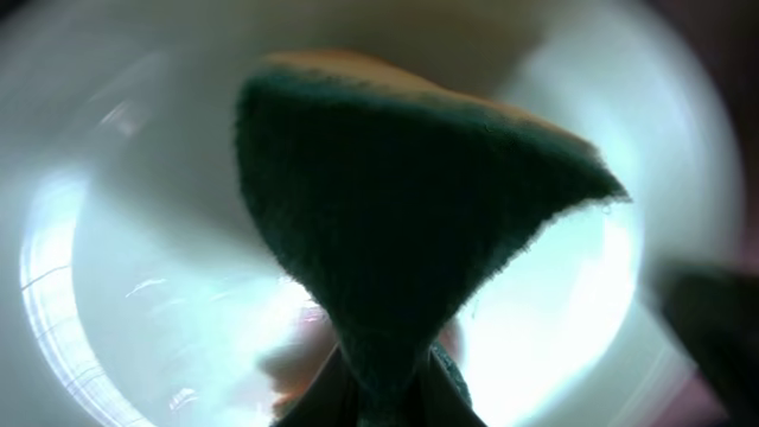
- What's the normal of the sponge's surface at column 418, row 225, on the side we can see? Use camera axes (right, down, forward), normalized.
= (-0.04, 0.15, -0.99)
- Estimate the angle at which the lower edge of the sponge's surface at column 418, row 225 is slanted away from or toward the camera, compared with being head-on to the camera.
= away from the camera by 10°
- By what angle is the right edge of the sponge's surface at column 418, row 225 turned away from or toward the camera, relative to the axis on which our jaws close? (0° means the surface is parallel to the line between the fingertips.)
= toward the camera by 2°
